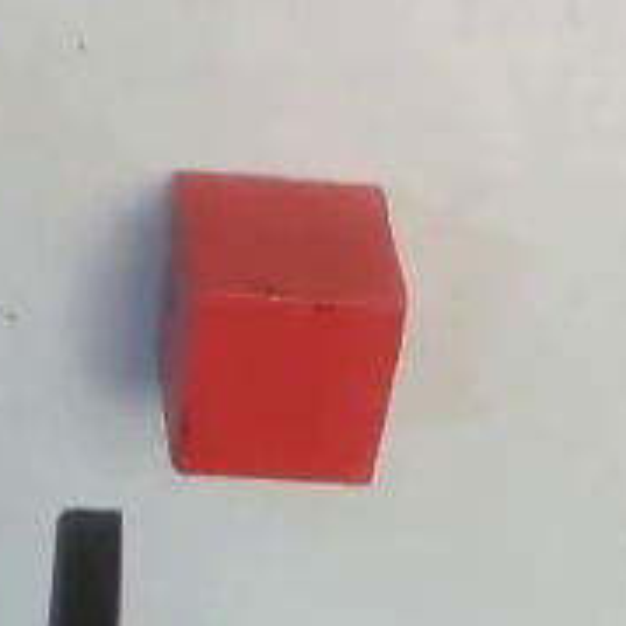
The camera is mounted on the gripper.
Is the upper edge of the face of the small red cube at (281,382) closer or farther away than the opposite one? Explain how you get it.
Normal (right, down, forward): (0.09, 0.56, -0.82)
Result: closer
